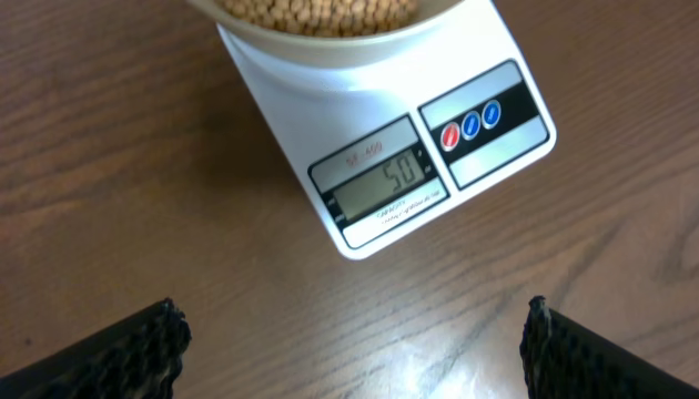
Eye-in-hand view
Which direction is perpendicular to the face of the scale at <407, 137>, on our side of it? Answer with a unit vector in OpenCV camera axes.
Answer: (0.05, 0.02, -1.00)
